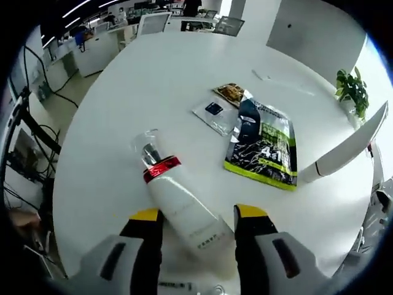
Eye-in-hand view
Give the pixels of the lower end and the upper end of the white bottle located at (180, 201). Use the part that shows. (227, 262) and (142, 133)
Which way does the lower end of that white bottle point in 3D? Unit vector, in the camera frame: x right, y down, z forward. [0.56, 0.73, -0.41]
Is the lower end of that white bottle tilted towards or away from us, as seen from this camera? Towards
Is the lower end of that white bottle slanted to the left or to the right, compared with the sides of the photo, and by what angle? Right by 33 deg
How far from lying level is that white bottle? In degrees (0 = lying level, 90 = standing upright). 2 deg
